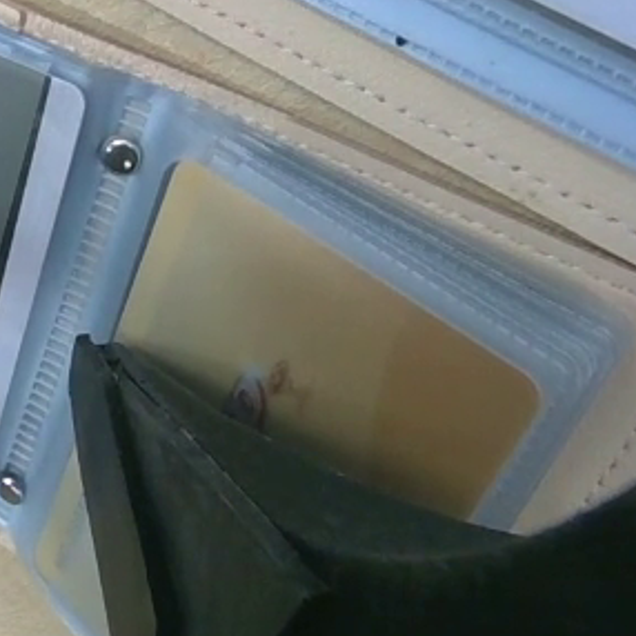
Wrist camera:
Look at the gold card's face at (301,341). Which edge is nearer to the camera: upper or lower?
upper
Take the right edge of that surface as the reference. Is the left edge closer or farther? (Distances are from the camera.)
farther
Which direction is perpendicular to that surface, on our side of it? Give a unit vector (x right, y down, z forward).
[-0.32, 0.31, -0.90]
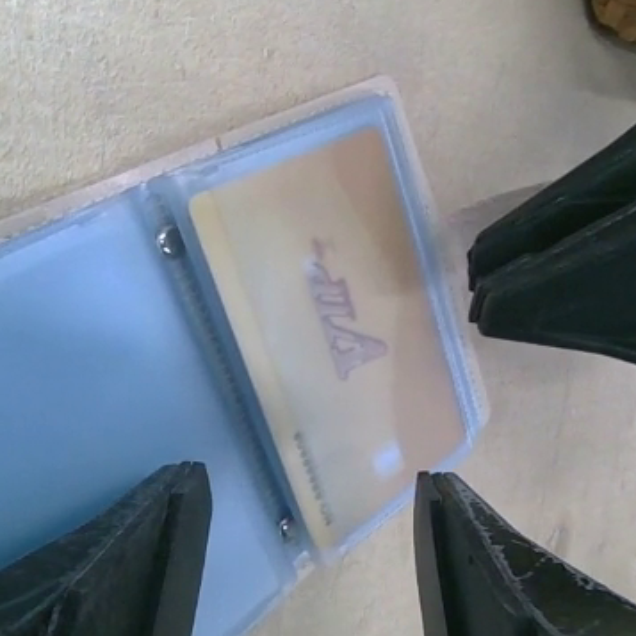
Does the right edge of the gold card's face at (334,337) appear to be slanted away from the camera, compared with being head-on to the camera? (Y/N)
Y
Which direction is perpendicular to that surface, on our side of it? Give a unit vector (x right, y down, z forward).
[0.63, 0.03, -0.78]
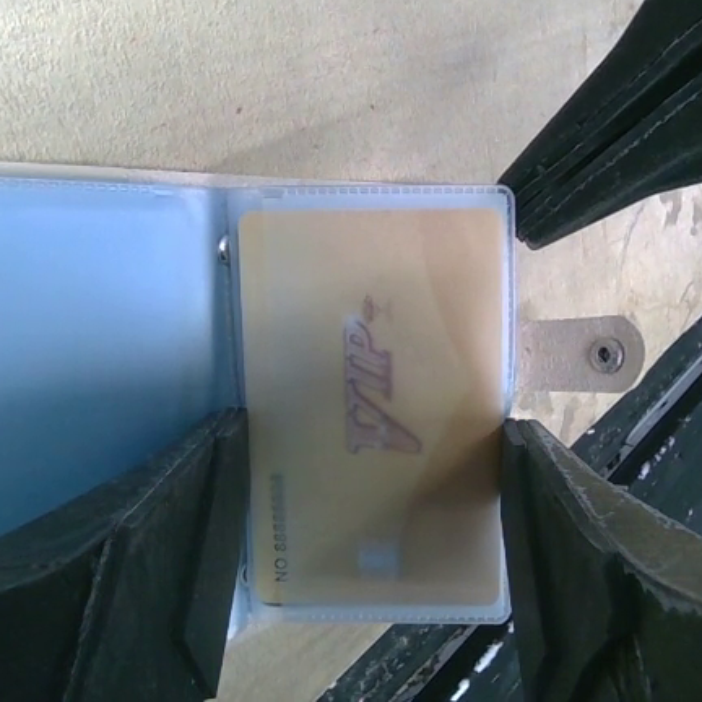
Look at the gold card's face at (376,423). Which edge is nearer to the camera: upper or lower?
upper
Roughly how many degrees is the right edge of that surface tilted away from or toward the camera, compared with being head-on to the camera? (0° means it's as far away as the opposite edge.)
toward by 4 degrees
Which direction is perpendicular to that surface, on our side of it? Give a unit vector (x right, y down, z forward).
[-0.11, 0.13, -0.99]
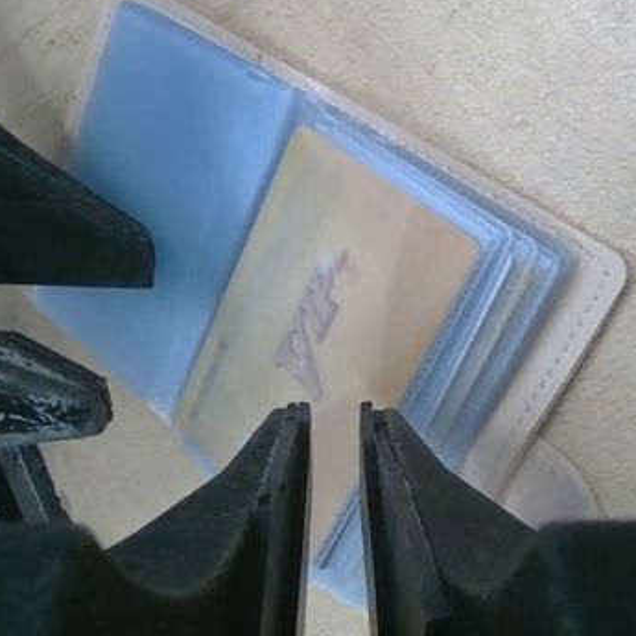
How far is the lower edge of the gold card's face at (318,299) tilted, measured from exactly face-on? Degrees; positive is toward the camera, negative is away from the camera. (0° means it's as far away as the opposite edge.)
-8
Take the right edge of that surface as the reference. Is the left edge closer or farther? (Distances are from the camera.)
farther
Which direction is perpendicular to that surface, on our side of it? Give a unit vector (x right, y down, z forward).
[-0.64, 0.13, -0.75]
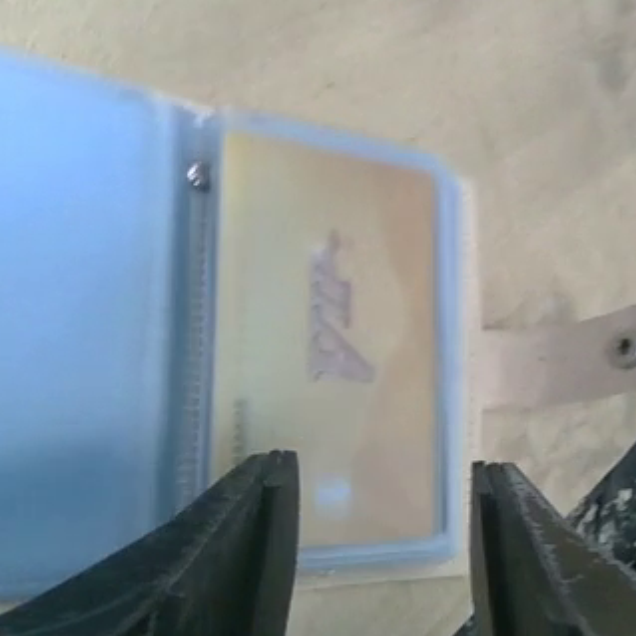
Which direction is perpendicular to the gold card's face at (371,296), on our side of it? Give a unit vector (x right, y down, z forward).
[0.48, -0.08, -0.87]
